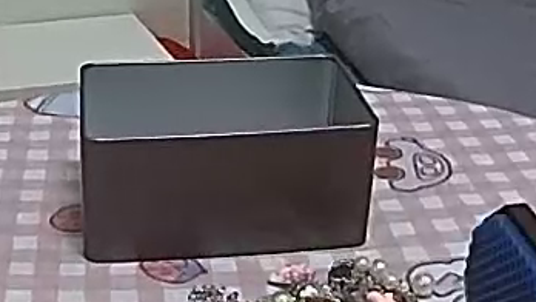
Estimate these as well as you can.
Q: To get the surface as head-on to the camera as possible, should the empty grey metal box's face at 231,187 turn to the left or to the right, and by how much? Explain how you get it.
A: Normal (right, down, forward): (0.19, 0.45, -0.87)
Result: Turn it left by 10 degrees
